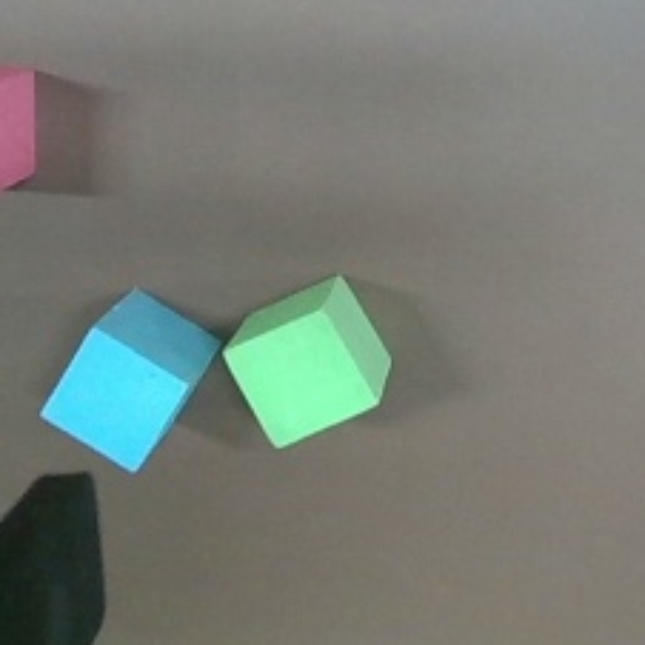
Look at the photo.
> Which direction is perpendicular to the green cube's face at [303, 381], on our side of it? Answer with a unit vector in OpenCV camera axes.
[-0.20, 0.34, -0.92]
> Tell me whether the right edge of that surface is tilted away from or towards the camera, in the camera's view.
towards
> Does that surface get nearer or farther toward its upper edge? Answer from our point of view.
nearer
